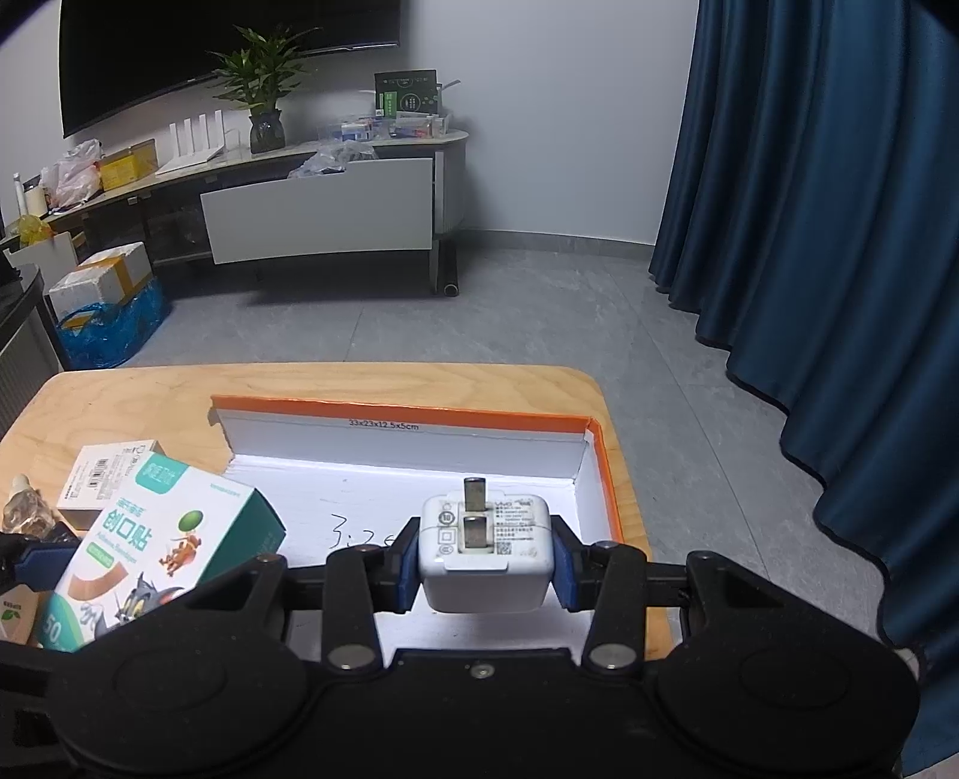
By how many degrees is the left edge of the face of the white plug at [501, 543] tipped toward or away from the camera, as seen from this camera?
4 degrees toward
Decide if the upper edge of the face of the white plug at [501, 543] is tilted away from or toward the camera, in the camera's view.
away
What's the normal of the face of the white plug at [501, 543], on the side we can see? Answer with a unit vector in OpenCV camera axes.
[0.02, -0.73, -0.69]
